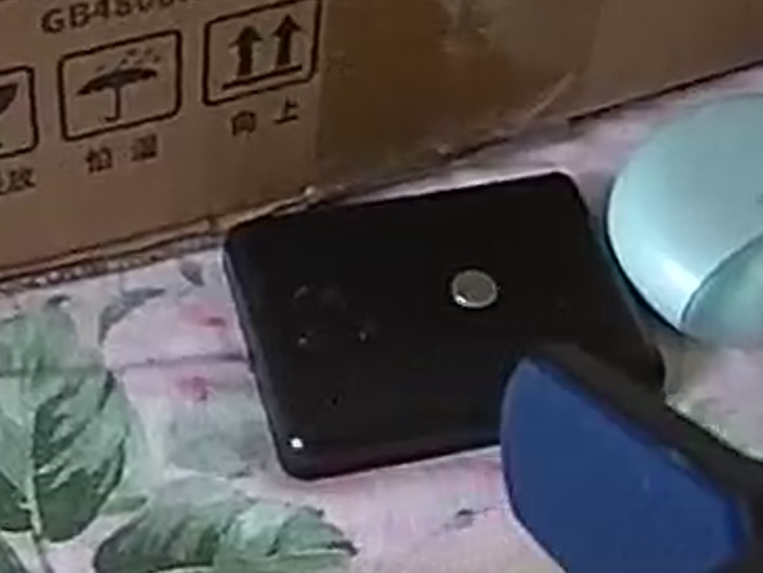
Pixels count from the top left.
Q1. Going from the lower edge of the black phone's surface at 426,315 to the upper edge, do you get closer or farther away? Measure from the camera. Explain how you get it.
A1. Normal (right, down, forward): (0.12, -0.62, -0.77)
Result: farther away

